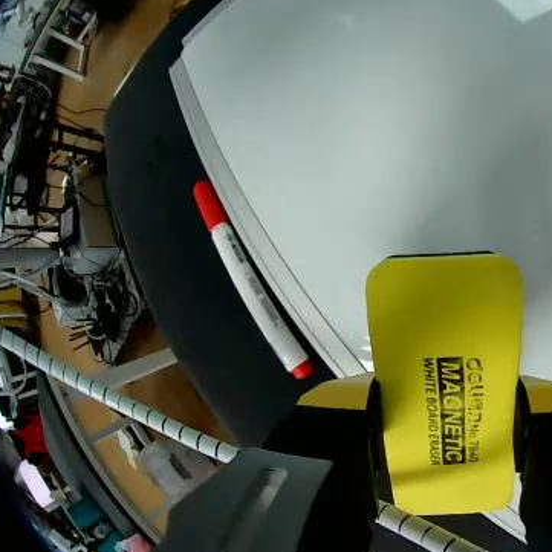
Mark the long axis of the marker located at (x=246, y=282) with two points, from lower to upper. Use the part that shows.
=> (x=307, y=376) and (x=199, y=181)
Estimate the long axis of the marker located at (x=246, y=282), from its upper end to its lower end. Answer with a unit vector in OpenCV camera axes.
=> [0.51, 0.83, -0.24]
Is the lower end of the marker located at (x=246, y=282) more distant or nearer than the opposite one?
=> nearer
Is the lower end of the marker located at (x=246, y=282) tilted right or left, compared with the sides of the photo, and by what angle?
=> right by 29 deg
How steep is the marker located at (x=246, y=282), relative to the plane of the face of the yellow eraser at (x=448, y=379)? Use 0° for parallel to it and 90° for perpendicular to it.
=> 1 deg
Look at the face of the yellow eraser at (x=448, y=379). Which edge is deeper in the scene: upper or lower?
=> the lower edge
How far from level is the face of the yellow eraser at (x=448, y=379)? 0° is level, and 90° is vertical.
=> 1 deg
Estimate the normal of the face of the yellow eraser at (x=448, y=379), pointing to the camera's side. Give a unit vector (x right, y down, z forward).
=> [-0.51, 0.09, -0.86]
